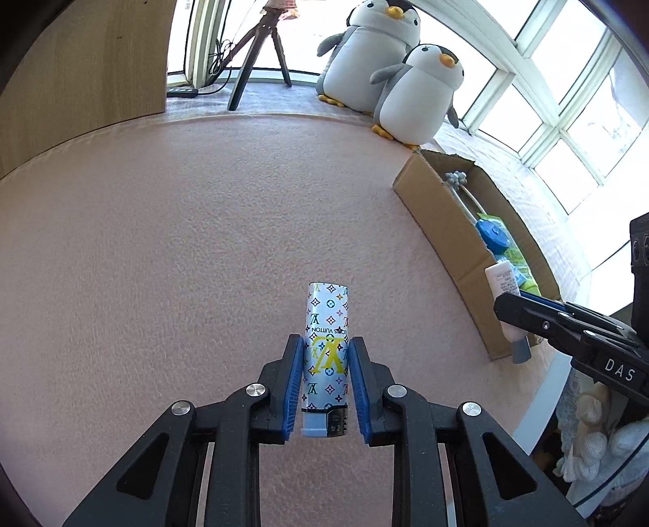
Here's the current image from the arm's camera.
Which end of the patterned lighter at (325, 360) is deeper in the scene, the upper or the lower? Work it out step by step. Ends: upper (328, 282); lower (321, 437)
Axis, lower to upper (right, down, forward): x=0.04, y=-0.86, z=0.51
Result: Upper
